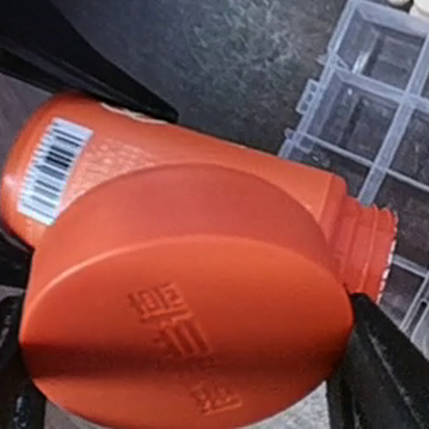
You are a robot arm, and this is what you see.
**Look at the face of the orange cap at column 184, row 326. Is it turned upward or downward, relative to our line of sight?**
Down.

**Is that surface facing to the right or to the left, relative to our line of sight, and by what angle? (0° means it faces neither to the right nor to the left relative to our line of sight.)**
Right by 5 degrees.

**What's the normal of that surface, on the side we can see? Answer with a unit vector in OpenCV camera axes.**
[0.12, 0.54, -0.83]

